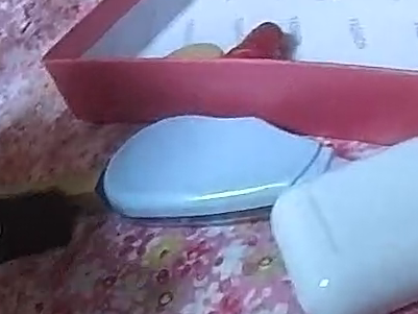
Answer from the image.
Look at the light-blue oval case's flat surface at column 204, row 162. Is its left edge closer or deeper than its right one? Deeper.
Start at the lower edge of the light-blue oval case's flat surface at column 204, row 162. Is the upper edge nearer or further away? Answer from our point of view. Further away.
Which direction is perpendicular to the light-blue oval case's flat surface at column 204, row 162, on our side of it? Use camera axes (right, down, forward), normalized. [-0.38, -0.68, -0.62]
